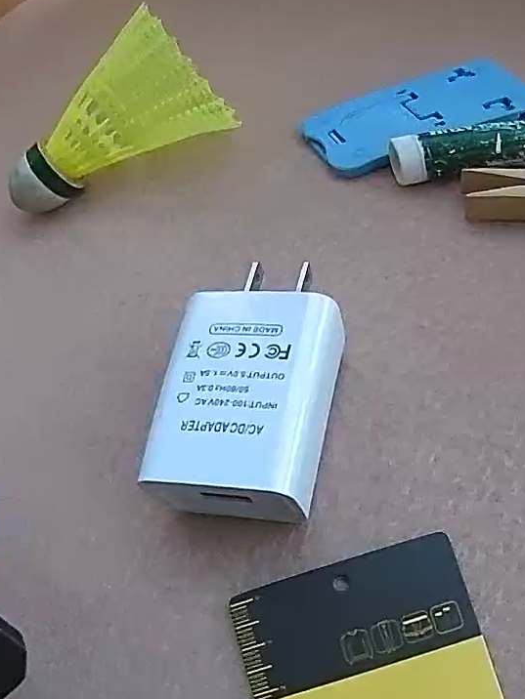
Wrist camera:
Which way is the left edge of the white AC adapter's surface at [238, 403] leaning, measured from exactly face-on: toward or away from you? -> Away.
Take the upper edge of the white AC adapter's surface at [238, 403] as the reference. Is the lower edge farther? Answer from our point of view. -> Nope.
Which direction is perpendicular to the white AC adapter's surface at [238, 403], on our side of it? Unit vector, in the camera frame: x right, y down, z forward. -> [-0.24, -0.52, -0.82]
